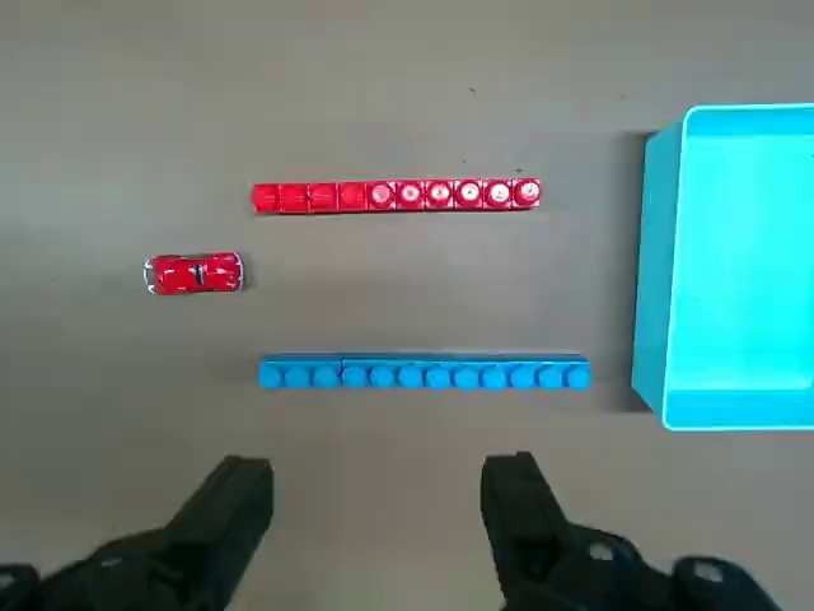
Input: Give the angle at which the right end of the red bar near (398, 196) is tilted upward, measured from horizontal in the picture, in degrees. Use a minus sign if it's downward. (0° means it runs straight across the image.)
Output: 1
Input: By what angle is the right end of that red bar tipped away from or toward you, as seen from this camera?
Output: 2° toward.
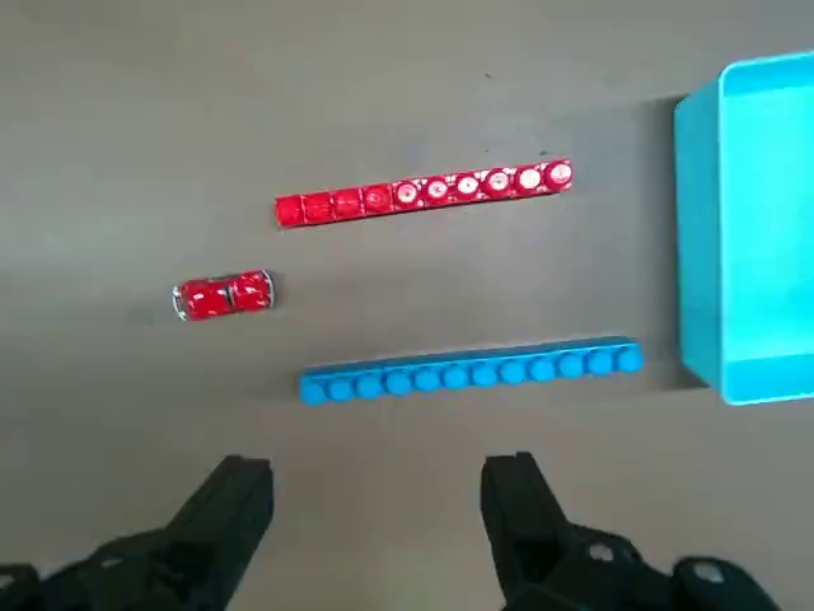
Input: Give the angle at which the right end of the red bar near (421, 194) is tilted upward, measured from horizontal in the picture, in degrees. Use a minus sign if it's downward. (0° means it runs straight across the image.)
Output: 8
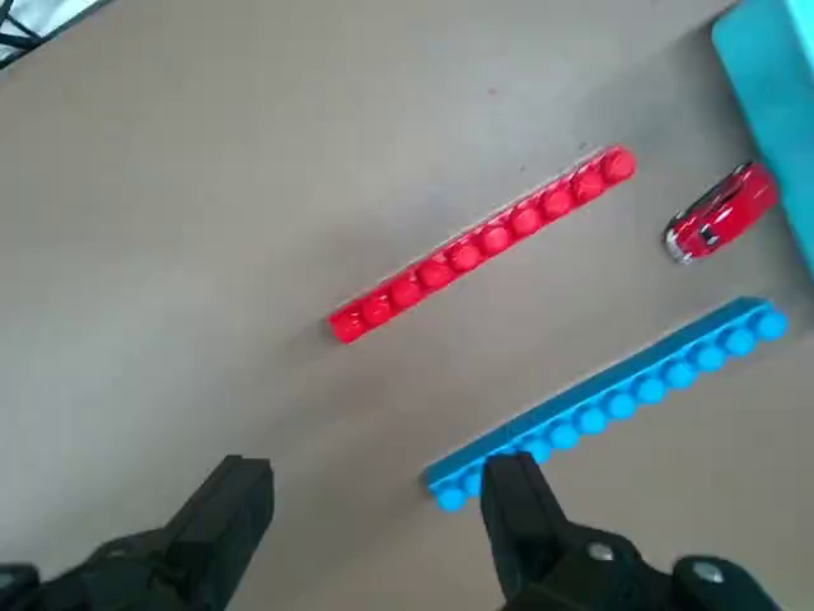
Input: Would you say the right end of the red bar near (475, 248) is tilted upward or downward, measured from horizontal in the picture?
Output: Up.
